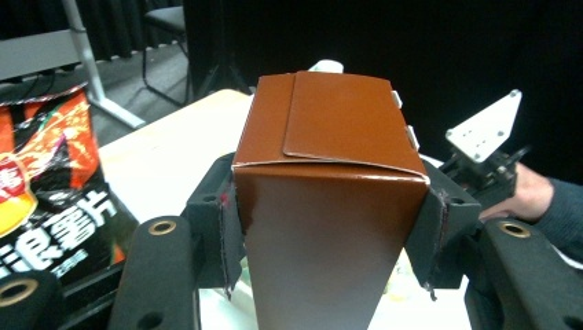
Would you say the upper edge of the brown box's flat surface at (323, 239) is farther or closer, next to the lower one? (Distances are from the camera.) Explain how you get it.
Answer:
Normal (right, down, forward): [-0.05, 0.58, -0.81]
Result: Closer.
